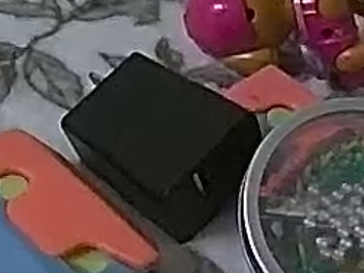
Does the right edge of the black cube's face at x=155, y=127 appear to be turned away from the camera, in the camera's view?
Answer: No.
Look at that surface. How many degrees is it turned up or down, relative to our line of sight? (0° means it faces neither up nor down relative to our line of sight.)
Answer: 40° up.
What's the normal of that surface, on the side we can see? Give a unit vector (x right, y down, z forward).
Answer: x=-0.22, y=-0.62, z=-0.76
